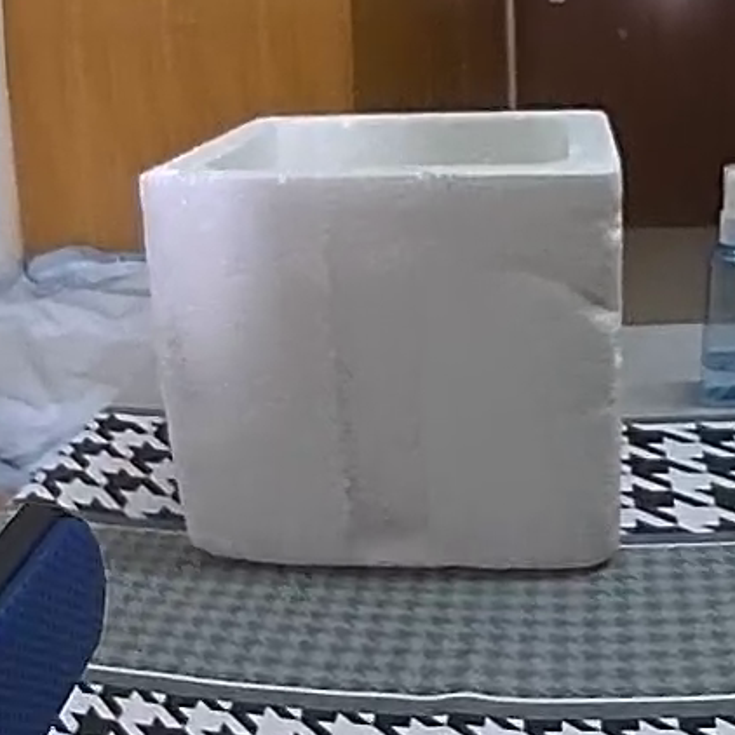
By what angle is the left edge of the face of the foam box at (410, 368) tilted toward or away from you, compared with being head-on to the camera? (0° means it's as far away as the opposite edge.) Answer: 8 degrees away
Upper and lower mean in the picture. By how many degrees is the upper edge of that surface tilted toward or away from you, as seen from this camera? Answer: 21 degrees toward
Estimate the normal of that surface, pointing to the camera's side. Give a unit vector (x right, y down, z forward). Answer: (-0.16, 0.36, -0.92)
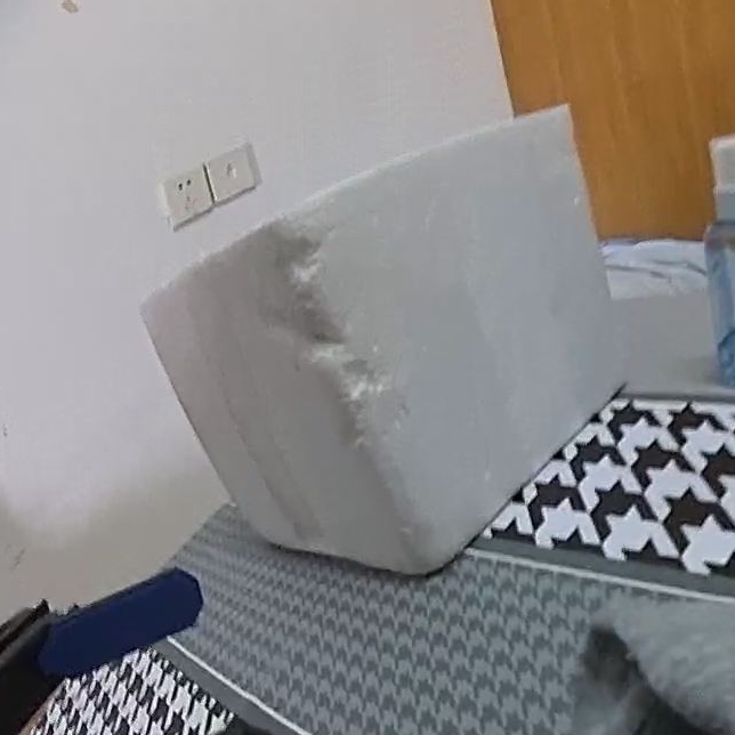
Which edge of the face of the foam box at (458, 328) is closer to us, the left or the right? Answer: left
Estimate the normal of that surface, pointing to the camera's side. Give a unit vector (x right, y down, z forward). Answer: (0.58, -0.04, -0.81)
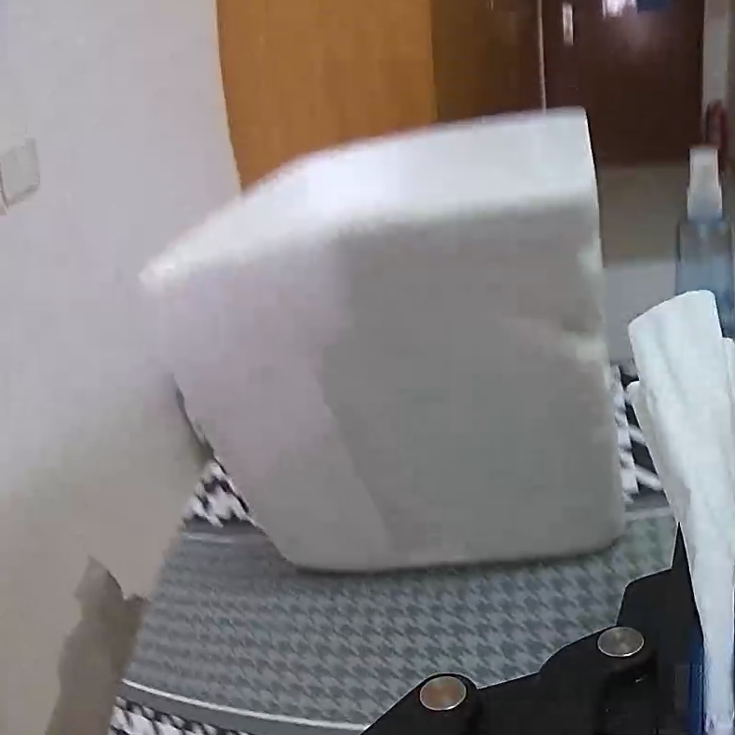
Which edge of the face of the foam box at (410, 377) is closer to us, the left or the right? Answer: right
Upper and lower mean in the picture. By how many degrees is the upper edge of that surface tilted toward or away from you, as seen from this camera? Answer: 35 degrees toward
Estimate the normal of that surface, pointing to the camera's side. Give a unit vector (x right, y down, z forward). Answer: (-0.26, 0.55, -0.80)
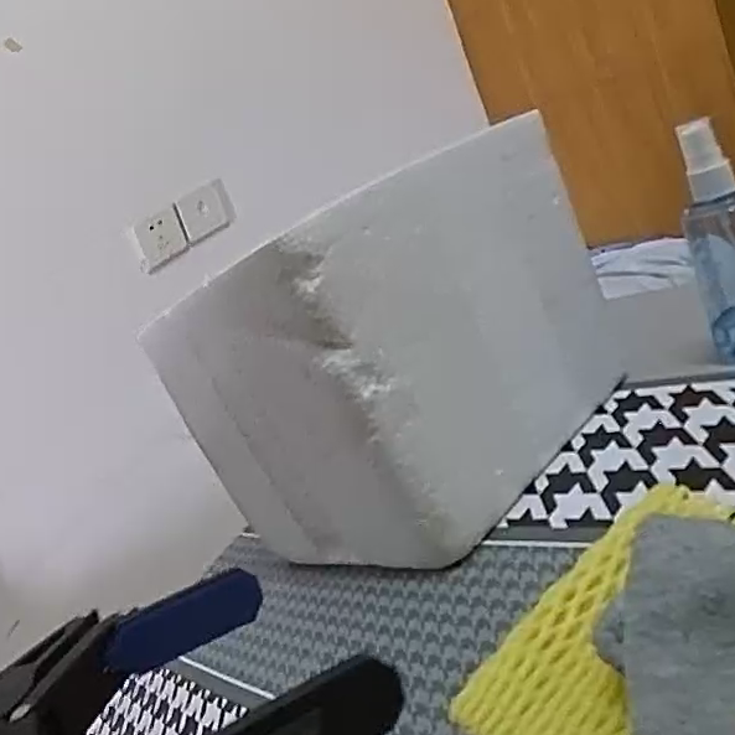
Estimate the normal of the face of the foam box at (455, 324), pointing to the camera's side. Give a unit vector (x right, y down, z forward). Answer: (0.57, -0.13, -0.81)
